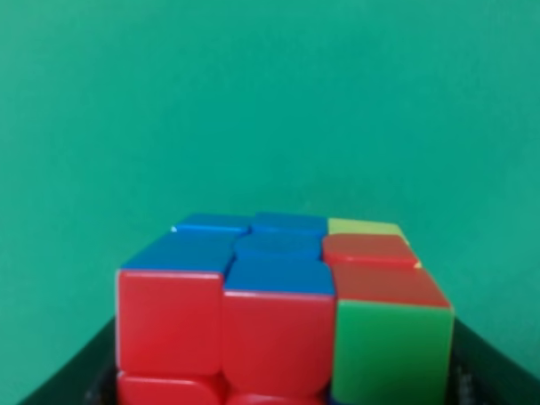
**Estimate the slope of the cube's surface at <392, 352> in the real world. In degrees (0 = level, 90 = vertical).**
1 deg

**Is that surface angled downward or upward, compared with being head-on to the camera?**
downward

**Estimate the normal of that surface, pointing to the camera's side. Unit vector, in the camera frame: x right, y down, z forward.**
x=-0.05, y=0.21, z=-0.98

